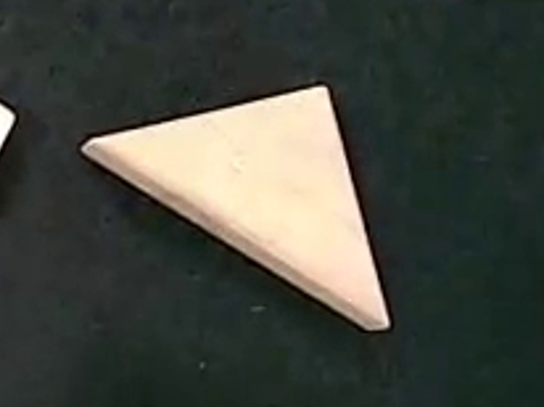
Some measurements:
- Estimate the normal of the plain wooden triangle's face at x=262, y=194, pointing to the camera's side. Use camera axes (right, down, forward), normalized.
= [0.30, -0.08, -0.95]
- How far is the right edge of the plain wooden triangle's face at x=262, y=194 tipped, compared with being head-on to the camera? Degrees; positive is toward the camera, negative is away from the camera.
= -17
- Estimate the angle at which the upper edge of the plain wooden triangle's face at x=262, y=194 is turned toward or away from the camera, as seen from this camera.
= Away from the camera by 5 degrees
